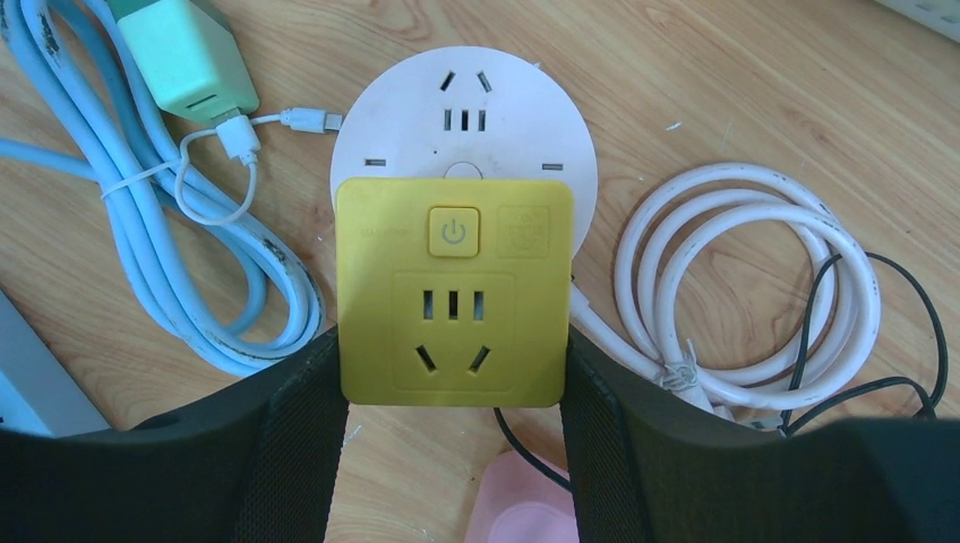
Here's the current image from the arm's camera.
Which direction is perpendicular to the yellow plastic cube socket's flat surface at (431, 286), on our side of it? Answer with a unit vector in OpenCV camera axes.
x=0.00, y=0.10, z=-0.99
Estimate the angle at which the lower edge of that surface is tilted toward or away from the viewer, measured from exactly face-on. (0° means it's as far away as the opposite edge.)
Away by 8 degrees
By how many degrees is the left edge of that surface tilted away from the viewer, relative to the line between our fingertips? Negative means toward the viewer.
1
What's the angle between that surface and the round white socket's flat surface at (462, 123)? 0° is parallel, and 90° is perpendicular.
3 degrees
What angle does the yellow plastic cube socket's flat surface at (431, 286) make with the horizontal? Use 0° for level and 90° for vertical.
3 degrees
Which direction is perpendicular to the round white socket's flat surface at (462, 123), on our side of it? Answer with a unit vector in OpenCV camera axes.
x=0.01, y=0.06, z=-1.00
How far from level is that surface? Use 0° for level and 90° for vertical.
1 degree
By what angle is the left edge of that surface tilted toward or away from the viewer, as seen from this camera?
Away by 2 degrees
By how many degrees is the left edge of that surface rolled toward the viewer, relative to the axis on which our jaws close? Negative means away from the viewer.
0
